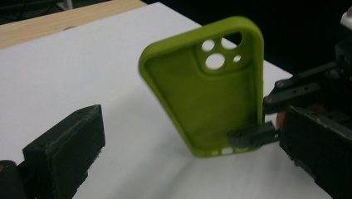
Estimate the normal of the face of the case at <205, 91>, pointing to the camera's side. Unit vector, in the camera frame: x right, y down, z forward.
x=0.06, y=0.70, z=-0.72
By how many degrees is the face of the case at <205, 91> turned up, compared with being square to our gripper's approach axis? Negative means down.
-27
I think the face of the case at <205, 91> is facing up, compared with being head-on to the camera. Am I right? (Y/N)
N
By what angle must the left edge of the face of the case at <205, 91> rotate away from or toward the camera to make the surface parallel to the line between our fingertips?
Turn it 4° away from the camera
